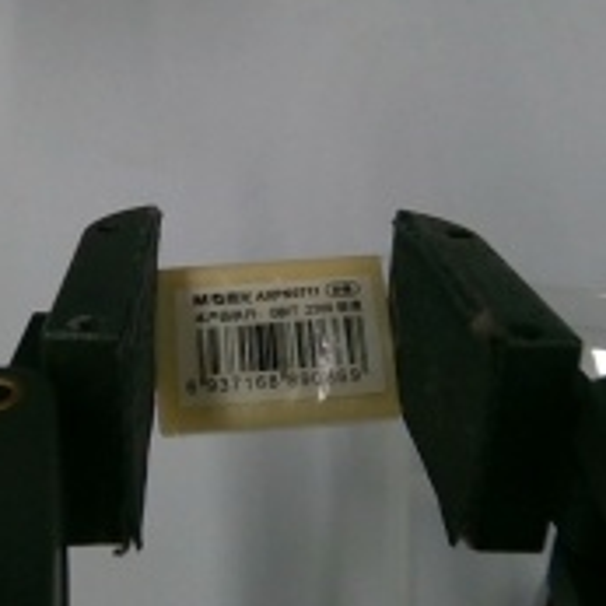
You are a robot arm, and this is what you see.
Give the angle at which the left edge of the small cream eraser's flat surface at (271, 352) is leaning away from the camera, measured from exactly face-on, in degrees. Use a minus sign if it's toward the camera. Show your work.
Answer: Normal (right, down, forward): [0.14, -0.04, -0.99]
Result: -6
